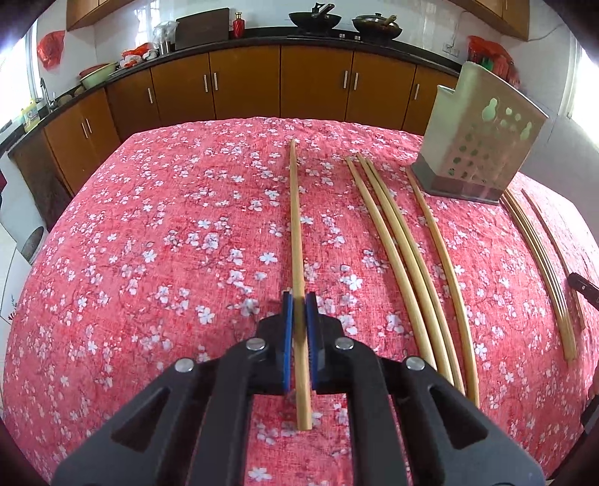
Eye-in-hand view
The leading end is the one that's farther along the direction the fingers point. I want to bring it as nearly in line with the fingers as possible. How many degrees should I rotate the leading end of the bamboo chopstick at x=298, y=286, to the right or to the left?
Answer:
turn it 2° to the right
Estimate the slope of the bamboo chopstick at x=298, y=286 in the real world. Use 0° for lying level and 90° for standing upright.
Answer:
0°
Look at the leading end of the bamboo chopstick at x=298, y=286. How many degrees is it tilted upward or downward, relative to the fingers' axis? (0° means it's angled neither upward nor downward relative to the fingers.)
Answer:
36° upward
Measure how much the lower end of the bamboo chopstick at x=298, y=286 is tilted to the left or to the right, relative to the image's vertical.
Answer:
2° to the right
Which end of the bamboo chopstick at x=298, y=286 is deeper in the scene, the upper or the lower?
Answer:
the upper end
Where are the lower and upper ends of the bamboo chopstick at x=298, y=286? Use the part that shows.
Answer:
x=304, y=430 and x=292, y=139
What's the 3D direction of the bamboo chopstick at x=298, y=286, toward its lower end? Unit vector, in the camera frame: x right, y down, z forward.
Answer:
[0.04, 0.78, -0.63]
